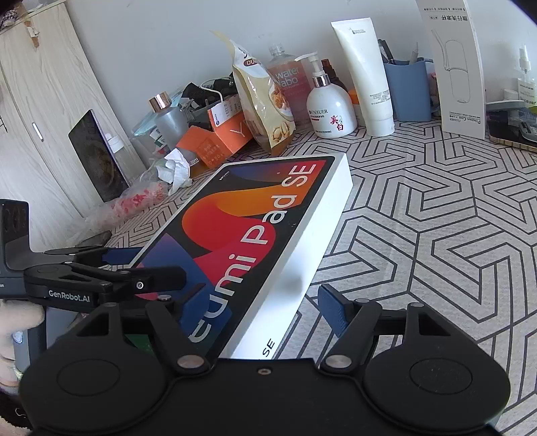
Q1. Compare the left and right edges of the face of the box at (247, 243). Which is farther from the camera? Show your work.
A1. Normal (right, down, forward): [-0.36, -0.75, -0.56]
Result: Left.

